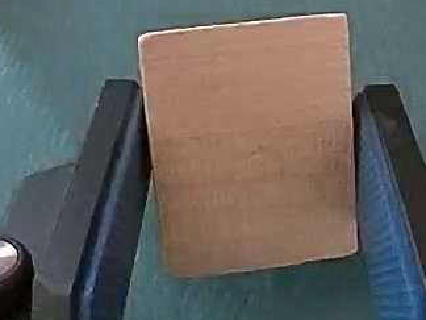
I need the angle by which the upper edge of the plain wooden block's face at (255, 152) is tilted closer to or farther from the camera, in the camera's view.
21° closer
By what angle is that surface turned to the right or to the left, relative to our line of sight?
5° right
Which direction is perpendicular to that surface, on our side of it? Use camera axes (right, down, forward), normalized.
x=0.04, y=0.36, z=-0.93
